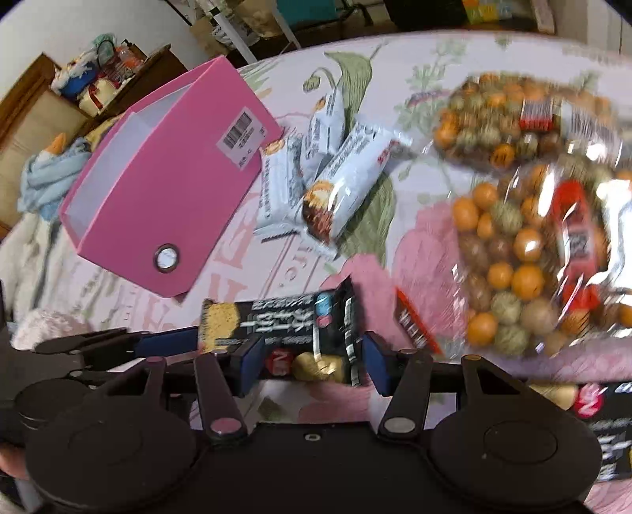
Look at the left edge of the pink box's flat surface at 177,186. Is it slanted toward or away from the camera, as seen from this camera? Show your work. Normal (right, down, forward): (0.78, 0.27, -0.57)
Result: toward the camera
